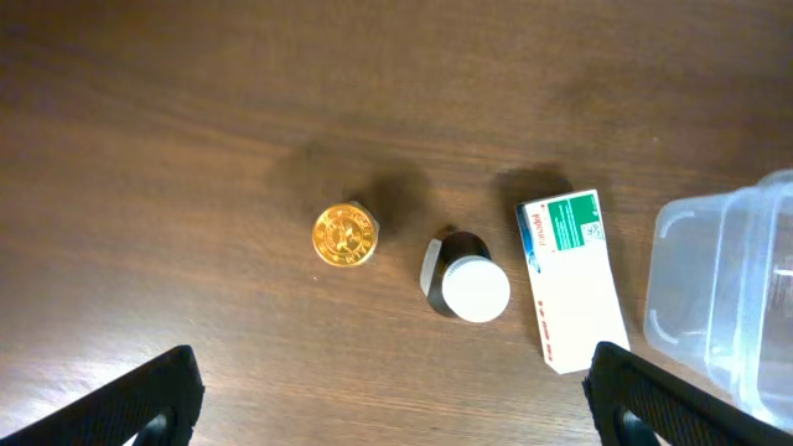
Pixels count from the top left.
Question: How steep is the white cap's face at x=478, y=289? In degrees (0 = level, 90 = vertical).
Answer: 5°.

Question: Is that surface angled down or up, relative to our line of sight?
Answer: Down.

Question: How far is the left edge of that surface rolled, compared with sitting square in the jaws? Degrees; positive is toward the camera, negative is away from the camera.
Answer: 1

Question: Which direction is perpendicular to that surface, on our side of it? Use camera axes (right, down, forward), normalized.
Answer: x=0.02, y=0.08, z=-1.00

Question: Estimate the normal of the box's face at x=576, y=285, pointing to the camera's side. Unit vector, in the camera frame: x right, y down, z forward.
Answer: x=-0.02, y=0.04, z=-1.00

